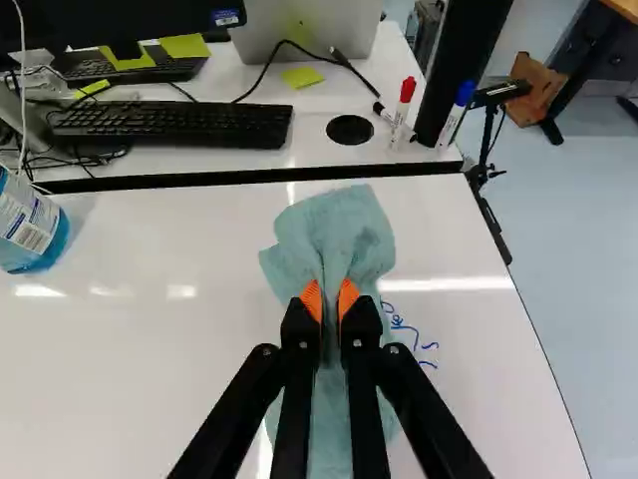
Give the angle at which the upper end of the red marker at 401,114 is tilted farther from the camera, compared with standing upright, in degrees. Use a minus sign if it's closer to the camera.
0

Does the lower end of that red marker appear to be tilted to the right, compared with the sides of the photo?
No.

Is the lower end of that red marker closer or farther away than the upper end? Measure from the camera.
Farther away.

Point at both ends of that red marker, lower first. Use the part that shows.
393,149 and 410,76

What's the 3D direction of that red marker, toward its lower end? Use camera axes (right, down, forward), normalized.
[0.07, 0.52, 0.85]

